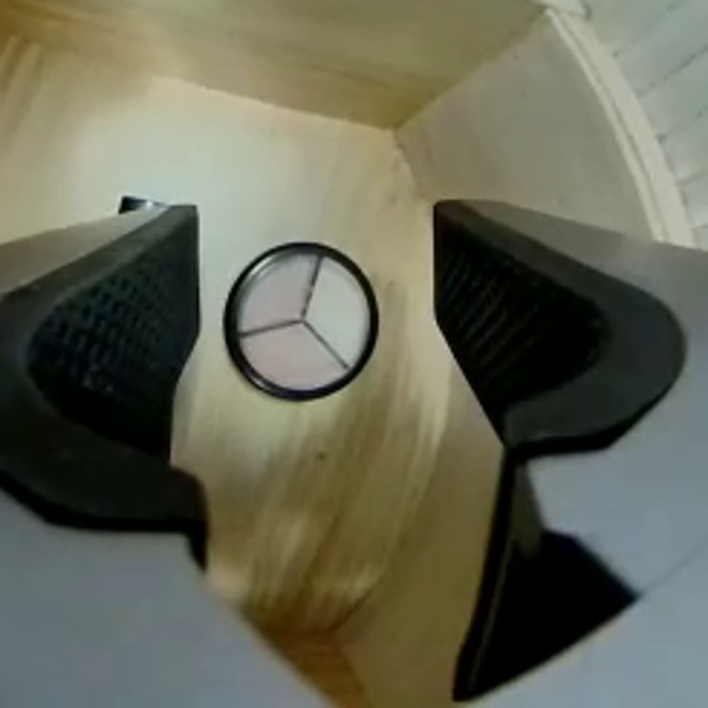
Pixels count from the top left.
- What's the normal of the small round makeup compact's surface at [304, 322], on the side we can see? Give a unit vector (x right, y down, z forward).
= x=0.30, y=0.23, z=-0.93
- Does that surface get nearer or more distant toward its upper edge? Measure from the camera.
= Nearer
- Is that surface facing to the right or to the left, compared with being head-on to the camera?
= Right
